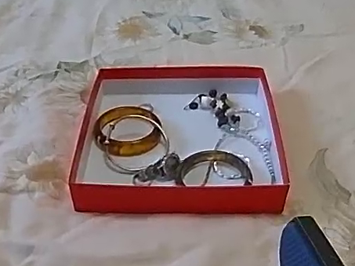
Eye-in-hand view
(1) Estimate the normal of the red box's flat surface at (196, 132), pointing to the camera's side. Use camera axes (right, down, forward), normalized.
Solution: (-0.01, -0.77, -0.64)
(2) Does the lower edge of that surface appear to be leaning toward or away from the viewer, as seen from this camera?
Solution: Toward the viewer.
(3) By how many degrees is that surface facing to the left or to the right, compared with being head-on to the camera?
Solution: To the right by 2 degrees.
